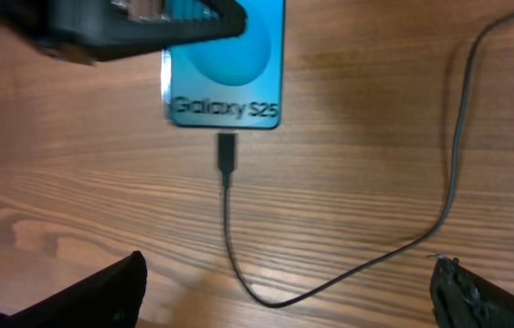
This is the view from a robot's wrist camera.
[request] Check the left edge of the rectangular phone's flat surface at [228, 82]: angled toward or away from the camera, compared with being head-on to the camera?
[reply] Toward
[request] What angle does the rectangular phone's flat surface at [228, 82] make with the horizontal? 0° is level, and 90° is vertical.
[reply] 49°
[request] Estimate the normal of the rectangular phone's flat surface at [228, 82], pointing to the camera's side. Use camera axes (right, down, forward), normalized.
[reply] (0.34, 0.08, -0.94)
